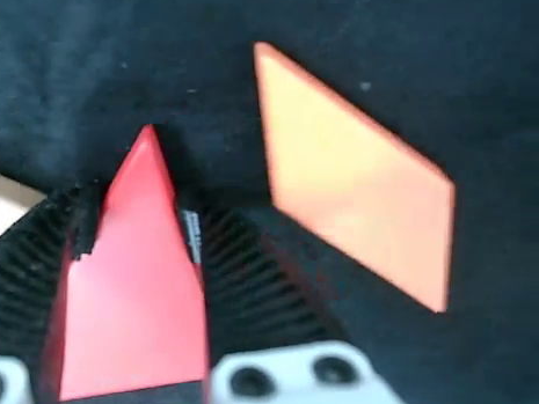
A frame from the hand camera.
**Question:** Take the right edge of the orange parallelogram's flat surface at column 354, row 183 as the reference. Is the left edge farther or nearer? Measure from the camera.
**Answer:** Nearer

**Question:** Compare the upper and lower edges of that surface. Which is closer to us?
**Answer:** Upper

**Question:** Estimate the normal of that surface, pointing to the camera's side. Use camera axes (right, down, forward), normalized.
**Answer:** (0.08, 0.57, -0.82)

